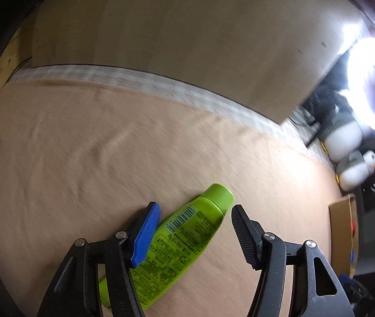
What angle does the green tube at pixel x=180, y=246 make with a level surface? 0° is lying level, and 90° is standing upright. 5°
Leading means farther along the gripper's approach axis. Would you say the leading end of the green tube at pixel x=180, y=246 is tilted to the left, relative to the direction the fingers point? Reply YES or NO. NO
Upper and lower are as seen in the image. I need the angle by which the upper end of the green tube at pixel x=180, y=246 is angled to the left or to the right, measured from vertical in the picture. right by 39°
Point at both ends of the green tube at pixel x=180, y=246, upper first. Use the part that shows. x=224, y=186 and x=132, y=300
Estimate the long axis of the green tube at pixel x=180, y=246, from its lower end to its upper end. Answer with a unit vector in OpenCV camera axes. (0.60, -0.63, 0.49)
